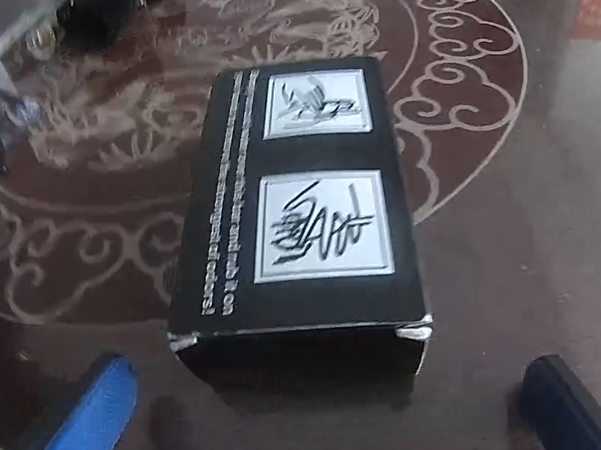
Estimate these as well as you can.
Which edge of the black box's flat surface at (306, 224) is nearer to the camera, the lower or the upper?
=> Lower.
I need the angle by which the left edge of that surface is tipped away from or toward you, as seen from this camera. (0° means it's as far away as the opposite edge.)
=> Away by 7°.
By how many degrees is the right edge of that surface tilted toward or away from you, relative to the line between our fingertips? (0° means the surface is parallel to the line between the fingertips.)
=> Toward by 4°.
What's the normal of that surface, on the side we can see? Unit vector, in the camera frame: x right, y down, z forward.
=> [-0.11, -0.61, -0.79]
